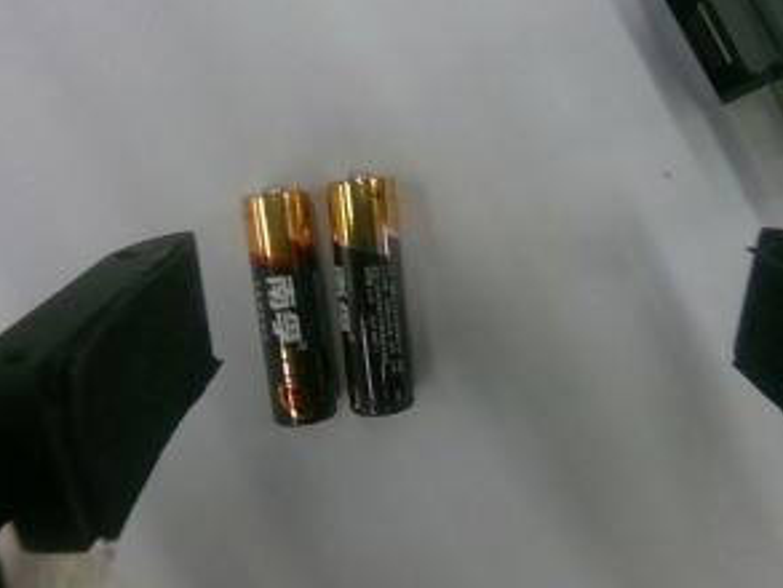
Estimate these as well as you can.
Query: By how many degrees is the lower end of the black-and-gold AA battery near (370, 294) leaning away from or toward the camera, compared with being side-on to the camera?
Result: Away by 8 degrees.
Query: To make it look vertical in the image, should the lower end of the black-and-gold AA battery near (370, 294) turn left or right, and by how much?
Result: Turn it left by 5 degrees.
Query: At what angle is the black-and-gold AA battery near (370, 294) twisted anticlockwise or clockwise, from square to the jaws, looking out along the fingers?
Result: Anticlockwise by 5 degrees.
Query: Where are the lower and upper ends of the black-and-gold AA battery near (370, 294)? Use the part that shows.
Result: (381, 415) and (359, 174)
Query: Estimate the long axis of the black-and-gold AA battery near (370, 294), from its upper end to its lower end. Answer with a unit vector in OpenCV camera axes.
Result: x=0.09, y=0.99, z=0.13
